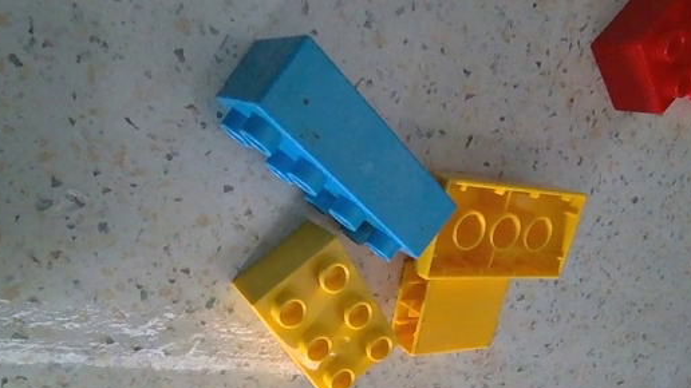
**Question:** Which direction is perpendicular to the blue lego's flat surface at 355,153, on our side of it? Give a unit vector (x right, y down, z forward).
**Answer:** (0.47, 0.20, -0.86)

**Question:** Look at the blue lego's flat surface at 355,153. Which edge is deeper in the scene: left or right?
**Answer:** Right

